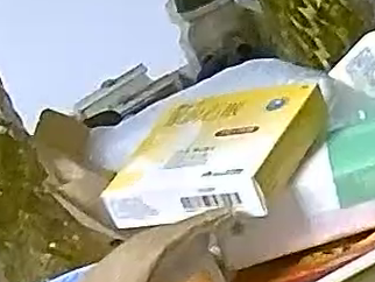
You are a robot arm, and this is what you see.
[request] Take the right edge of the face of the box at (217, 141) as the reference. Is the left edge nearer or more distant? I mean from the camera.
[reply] more distant
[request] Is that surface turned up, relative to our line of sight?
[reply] yep
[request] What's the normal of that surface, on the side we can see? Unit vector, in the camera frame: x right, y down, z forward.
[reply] (-0.39, -0.81, -0.44)
